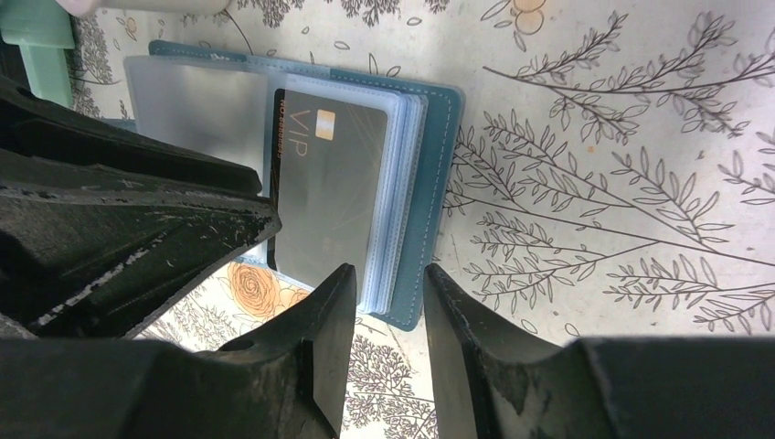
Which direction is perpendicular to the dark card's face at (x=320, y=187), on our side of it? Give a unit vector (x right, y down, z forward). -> [-0.43, 0.26, -0.87]
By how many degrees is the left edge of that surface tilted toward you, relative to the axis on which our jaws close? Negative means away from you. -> -24
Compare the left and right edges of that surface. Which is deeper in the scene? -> Left.
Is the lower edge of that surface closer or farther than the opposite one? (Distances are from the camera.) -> Farther.
